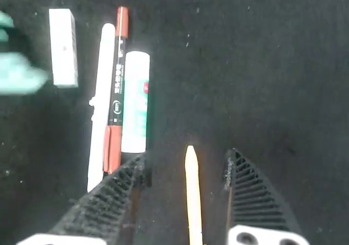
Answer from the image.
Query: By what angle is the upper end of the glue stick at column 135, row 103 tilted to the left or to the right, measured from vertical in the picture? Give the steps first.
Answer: Ends: upper column 137, row 51; lower column 133, row 152
Result: to the right by 3°
